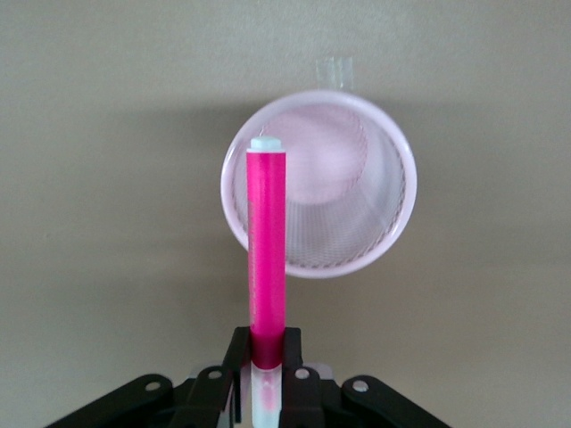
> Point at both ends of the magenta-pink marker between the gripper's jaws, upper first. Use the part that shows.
(267,136) and (266,368)
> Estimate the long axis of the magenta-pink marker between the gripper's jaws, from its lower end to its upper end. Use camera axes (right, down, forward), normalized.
[0.02, -0.97, -0.23]
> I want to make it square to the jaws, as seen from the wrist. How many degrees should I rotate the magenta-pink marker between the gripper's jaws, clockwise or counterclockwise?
turn it 2° counterclockwise
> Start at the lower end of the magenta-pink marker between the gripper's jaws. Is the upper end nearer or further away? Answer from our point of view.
nearer
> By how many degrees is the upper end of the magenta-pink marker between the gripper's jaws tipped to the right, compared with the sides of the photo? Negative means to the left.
0
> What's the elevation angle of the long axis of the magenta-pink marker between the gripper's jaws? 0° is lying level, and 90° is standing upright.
8°
